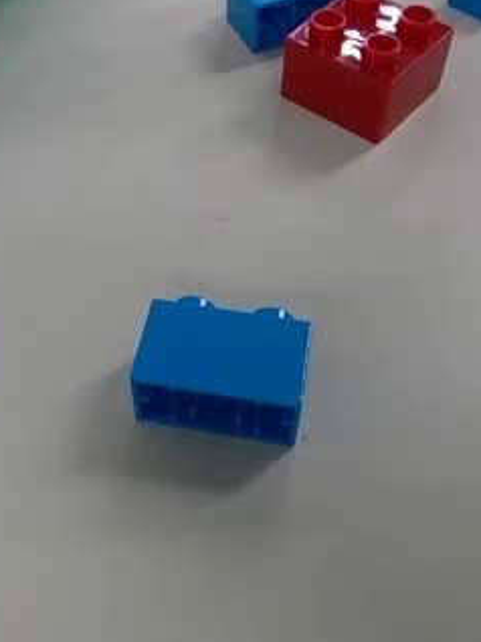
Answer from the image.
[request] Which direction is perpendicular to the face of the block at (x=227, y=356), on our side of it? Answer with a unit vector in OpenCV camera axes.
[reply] (0.01, -0.57, -0.82)
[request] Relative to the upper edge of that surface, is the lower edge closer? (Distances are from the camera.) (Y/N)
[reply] Y
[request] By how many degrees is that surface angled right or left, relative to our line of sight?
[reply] 0°
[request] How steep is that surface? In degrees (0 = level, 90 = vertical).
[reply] 1°
